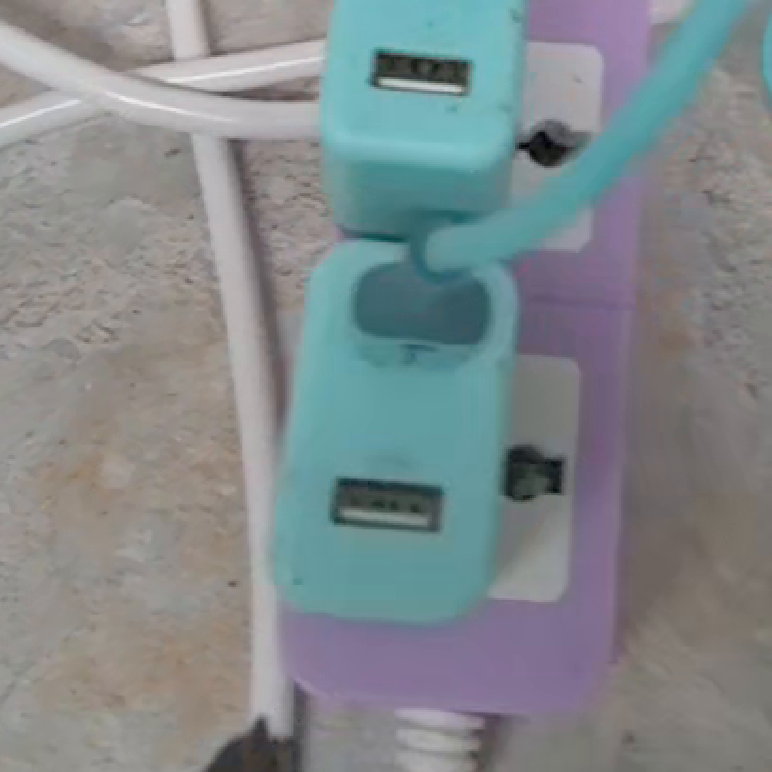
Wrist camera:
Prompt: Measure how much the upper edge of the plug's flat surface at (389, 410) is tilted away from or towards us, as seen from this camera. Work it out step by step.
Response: Normal (right, down, forward): x=-0.06, y=-0.12, z=-0.99
Result: Away by 6 degrees

